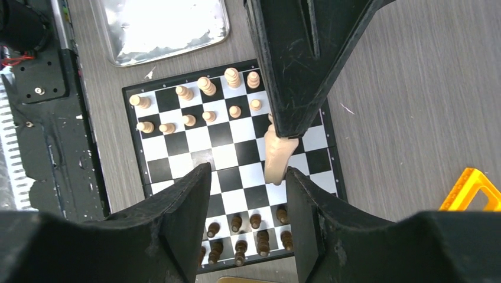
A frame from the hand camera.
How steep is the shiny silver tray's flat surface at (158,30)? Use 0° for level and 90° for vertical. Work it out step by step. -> Normal (right, down, forward): x=-0.02, y=0.01, z=-1.00
Up: x=-0.02, y=0.02, z=-1.00
Result: 0°.
